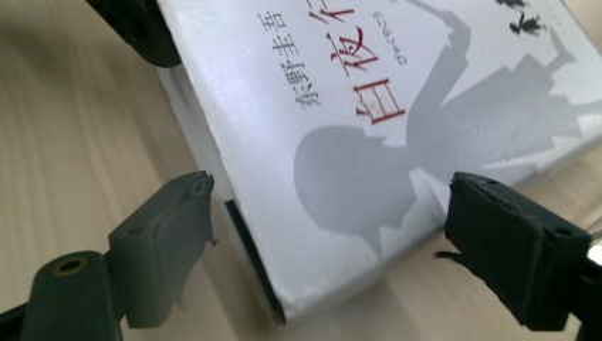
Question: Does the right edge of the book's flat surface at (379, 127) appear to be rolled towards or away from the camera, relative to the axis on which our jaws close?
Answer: away

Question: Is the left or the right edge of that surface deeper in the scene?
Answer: the right edge

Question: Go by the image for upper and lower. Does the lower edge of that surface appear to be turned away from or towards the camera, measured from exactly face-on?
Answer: towards

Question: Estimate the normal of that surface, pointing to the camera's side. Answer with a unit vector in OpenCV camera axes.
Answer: (0.29, -0.26, -0.92)

